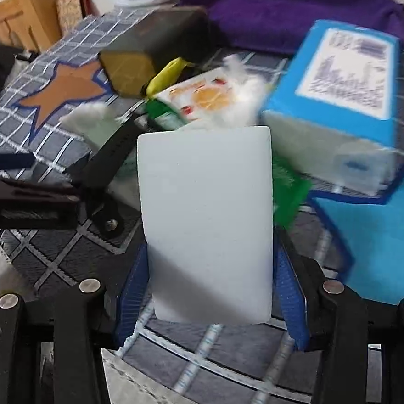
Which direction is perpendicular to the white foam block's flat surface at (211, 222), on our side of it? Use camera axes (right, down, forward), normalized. [-0.17, 0.09, -0.98]
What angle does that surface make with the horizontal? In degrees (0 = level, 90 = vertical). 36 degrees
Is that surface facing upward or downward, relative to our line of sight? down
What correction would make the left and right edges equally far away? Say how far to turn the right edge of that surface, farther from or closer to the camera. turn it 8 degrees farther from the camera
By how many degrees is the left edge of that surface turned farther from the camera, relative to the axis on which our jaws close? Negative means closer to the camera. 8
